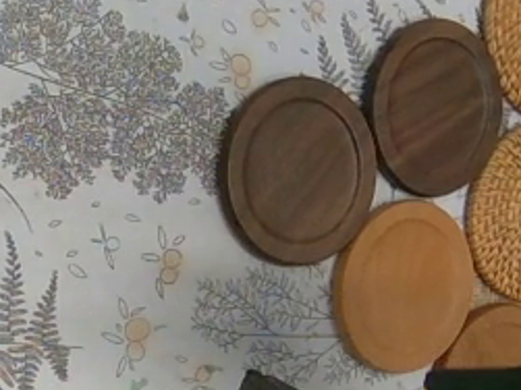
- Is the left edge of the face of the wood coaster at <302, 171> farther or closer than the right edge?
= closer
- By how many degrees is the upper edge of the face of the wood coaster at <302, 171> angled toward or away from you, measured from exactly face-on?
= away from me by 2 deg
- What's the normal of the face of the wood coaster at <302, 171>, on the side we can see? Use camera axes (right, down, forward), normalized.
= x=0.59, y=-0.01, z=-0.81
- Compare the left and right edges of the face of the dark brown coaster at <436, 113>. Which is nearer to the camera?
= the left edge
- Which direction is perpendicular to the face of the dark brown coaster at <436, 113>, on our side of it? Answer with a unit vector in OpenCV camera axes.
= x=0.60, y=0.00, z=-0.80
